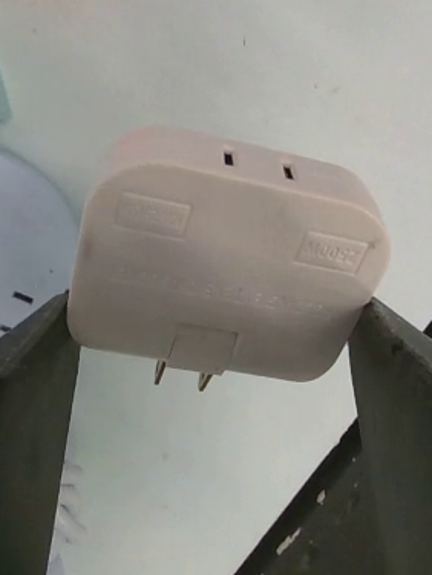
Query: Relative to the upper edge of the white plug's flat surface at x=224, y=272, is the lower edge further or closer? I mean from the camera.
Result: further
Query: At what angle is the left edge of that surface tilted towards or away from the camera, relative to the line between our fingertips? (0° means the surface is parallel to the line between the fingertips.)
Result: 2 degrees towards
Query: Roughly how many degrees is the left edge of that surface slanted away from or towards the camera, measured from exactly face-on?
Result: 2 degrees towards
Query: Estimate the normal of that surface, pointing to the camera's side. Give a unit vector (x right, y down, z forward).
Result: (0.02, 0.64, -0.77)
